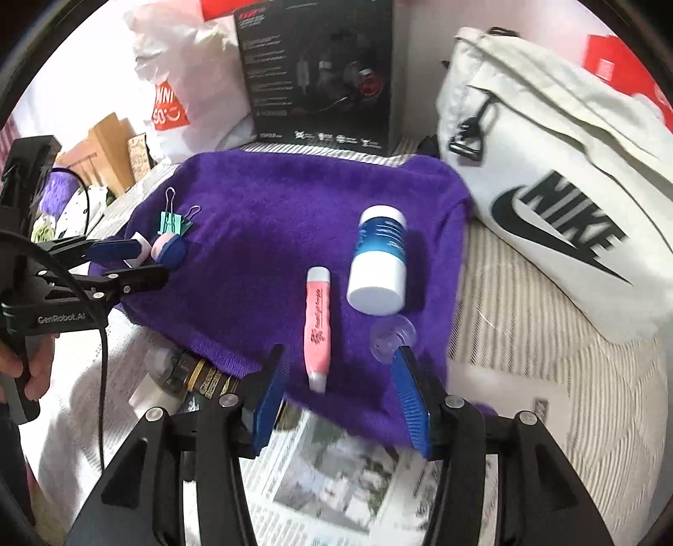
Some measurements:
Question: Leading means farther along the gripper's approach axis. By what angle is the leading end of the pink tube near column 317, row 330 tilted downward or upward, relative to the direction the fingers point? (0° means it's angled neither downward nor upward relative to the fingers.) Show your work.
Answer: Ends: upper column 318, row 266; lower column 317, row 393
Axis, lower to upper (right, down, forward): x=-0.03, y=-0.81, z=0.59
Fingers: x=0.02, y=-0.21, z=0.98
Result: 42 degrees upward

